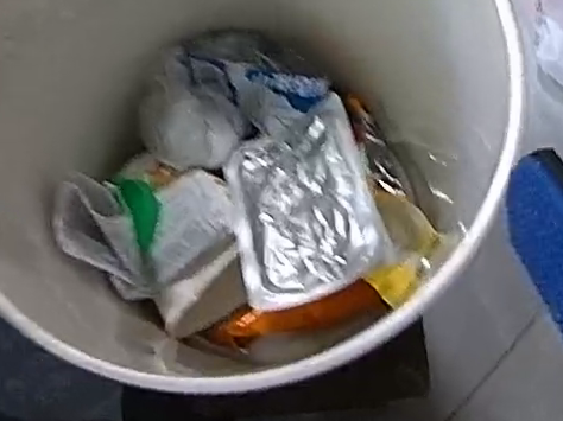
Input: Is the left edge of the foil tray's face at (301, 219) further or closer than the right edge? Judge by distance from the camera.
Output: further
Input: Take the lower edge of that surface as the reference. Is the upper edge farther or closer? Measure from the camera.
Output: farther
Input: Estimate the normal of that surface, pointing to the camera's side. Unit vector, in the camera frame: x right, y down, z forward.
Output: (-0.49, -0.32, -0.81)
